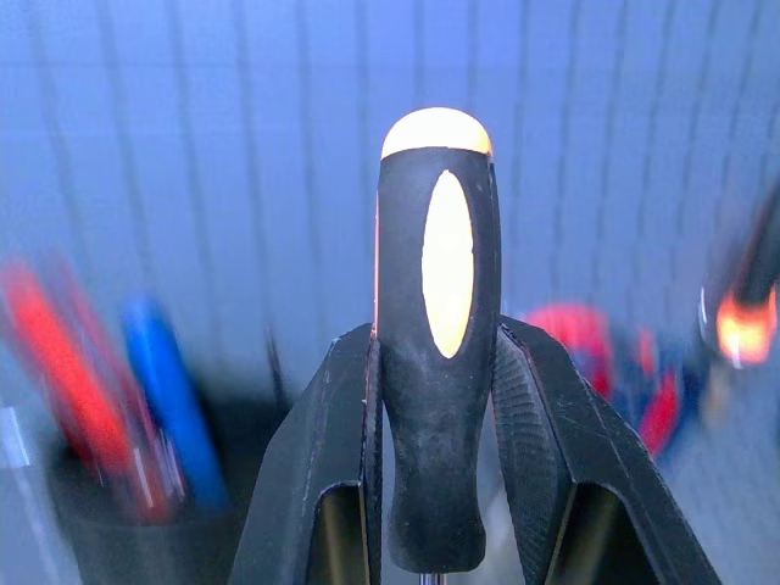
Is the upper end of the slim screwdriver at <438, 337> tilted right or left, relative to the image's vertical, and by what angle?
Right by 2 degrees.

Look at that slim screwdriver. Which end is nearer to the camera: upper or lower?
Upper.

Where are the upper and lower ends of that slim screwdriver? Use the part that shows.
<446, 108> and <429, 583>

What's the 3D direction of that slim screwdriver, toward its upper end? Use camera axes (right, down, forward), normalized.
[0.02, -0.99, -0.12]

